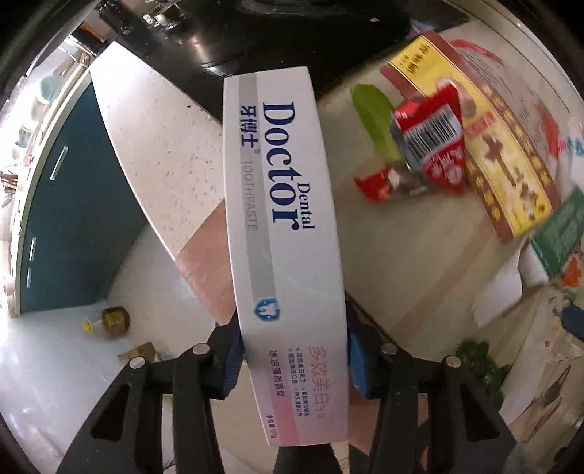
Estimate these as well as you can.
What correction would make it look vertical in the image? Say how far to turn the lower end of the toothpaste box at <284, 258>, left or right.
Turn it 5 degrees left
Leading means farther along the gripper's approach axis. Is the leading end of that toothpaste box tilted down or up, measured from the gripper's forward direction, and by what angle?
74 degrees up
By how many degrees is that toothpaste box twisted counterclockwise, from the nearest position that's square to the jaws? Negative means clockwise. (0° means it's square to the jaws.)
6
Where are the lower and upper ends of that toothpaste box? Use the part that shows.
<304, 446> and <269, 68>
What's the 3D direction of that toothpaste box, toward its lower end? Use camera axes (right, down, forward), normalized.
x=0.09, y=0.99, z=-0.05
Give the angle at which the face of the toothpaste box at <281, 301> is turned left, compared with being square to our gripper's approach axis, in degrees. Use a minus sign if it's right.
1
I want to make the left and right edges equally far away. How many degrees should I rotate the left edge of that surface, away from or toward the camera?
Turn it 3 degrees toward the camera
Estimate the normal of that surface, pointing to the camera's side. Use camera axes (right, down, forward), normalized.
x=-0.01, y=-0.07, z=-1.00
